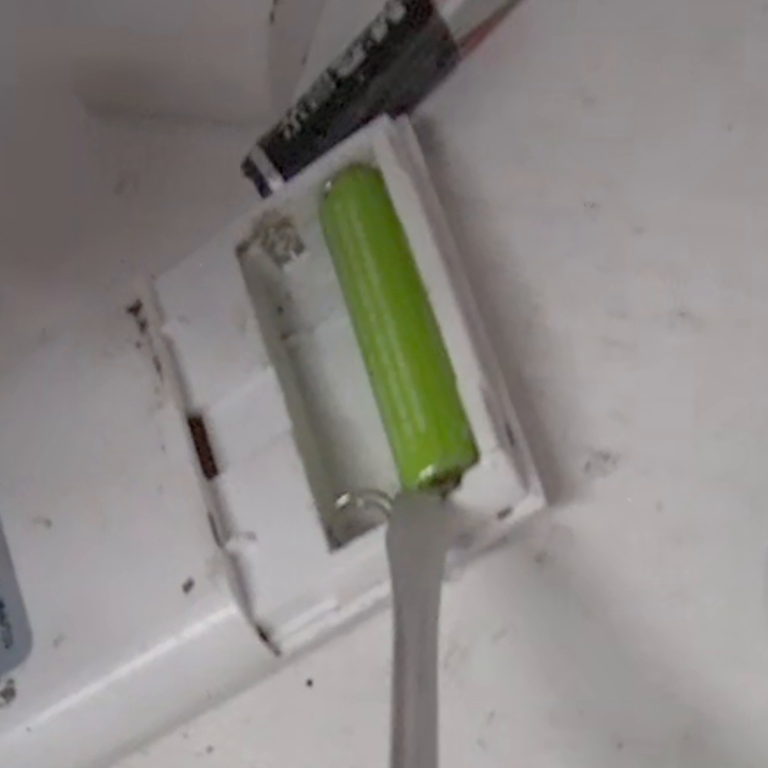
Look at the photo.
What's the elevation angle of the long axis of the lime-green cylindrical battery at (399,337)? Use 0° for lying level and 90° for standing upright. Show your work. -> Ends: upper (343,173); lower (449,485)
Axis, lower to upper (right, down, forward): [-0.29, -0.74, 0.60]
Up: [-0.41, -0.46, -0.79]
Result: 1 degree
